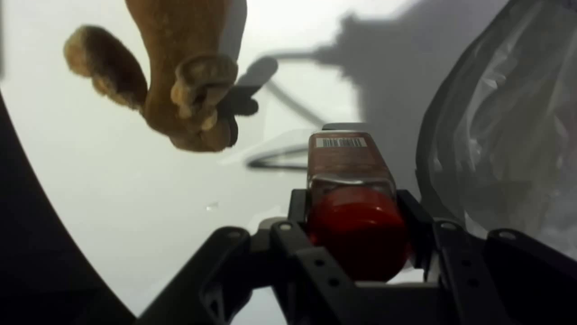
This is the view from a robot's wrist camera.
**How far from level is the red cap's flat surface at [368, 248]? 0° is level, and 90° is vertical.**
10 degrees

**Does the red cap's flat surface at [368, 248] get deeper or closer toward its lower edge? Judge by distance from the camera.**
deeper

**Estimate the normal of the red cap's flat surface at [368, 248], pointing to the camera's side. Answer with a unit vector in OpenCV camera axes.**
x=-0.09, y=0.28, z=-0.95

